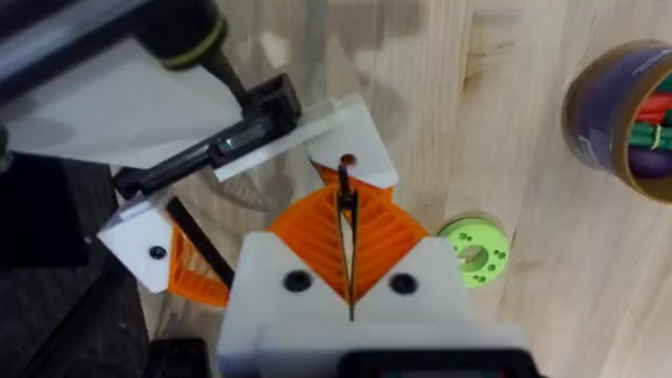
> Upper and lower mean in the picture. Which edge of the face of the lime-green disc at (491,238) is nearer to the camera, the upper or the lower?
upper
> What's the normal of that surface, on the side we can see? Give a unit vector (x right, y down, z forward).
x=0.06, y=0.40, z=-0.92
